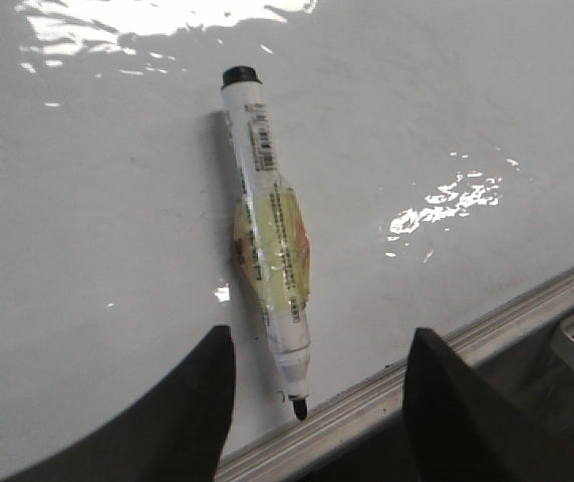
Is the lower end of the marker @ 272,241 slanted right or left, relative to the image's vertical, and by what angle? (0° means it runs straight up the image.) 11° right
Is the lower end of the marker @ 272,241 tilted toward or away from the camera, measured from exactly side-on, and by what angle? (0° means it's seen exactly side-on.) 3° toward the camera
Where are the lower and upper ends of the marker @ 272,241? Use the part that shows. 305,418 and 238,66
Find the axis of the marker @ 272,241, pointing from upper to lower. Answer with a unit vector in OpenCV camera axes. [0.19, 0.98, -0.04]
